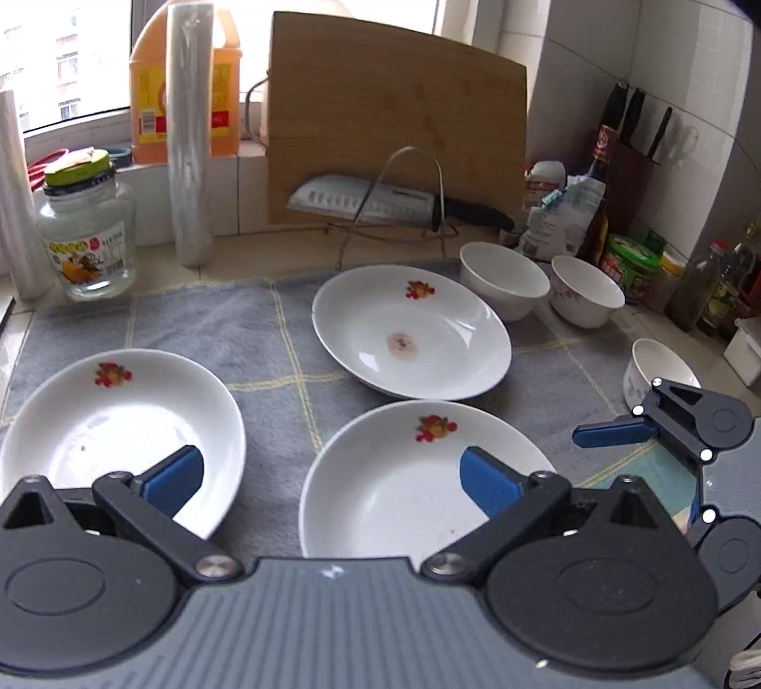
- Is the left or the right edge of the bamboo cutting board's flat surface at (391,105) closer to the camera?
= The left edge
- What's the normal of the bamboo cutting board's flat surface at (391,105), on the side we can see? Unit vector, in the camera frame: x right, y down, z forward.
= [0.41, 0.40, -0.82]
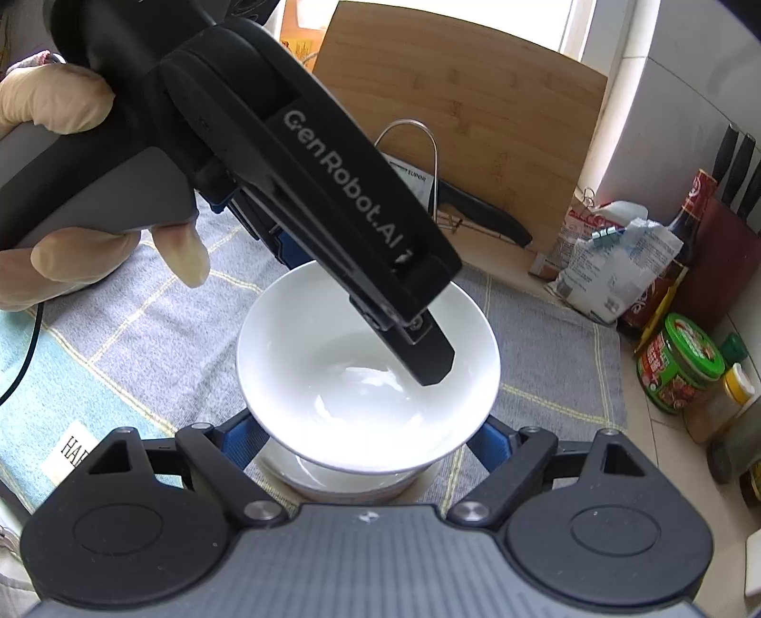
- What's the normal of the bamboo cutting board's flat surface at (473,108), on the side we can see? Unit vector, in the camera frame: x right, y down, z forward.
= [-0.23, 0.33, -0.91]
